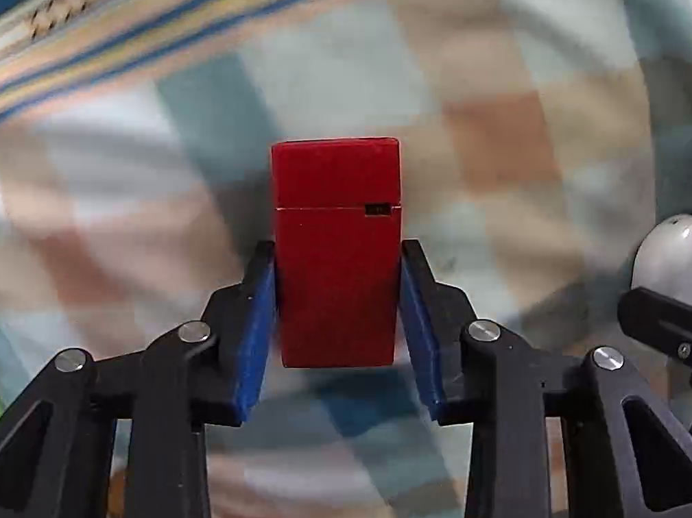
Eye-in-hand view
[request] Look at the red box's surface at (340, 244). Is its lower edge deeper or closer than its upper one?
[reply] Deeper.
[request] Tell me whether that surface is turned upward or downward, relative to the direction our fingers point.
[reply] Up.
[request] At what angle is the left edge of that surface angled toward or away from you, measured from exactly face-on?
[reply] 2° toward.
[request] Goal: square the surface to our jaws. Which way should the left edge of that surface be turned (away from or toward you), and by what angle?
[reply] 0°.
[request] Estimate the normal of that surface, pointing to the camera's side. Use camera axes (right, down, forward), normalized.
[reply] [0.04, 0.37, -0.93]
